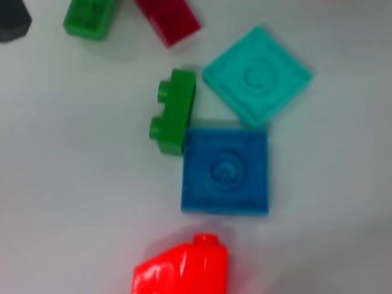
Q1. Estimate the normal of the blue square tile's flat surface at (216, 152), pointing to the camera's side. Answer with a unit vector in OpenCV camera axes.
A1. x=0.05, y=-0.31, z=-0.95

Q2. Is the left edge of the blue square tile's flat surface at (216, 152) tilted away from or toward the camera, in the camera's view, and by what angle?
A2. toward by 5°

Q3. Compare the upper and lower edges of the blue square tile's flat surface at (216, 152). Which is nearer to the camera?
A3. lower

